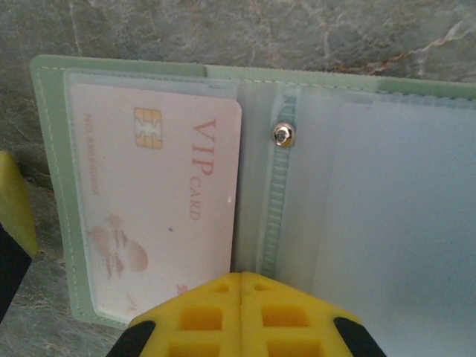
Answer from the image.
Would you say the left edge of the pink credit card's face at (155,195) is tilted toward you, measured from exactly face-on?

no

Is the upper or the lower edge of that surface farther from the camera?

lower

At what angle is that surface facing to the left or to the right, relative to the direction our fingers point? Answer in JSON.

{"direction": "left", "degrees": 20}

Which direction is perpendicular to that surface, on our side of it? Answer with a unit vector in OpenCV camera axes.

[-0.34, 0.29, -0.89]

